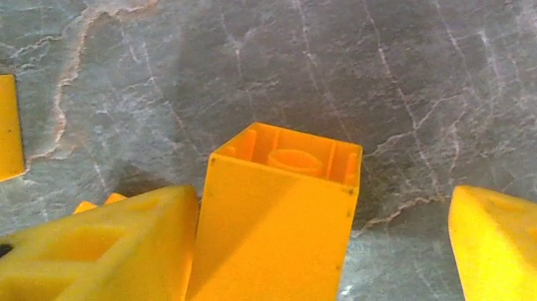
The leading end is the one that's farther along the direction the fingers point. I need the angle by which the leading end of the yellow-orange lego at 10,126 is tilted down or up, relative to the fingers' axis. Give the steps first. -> Ends: upper 6,74; lower 13,178
Axis, lower to upper (right, down, forward): x=-0.08, y=-0.97, z=-0.23
Fingers: x=0.12, y=-0.63, z=0.77
Result: Up by 65 degrees.
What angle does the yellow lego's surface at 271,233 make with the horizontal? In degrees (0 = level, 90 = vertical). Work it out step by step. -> Normal (right, down, forward): x=-0.23, y=0.28, z=-0.93
Up: x=-0.27, y=0.28, z=-0.92
Result: 2 degrees.
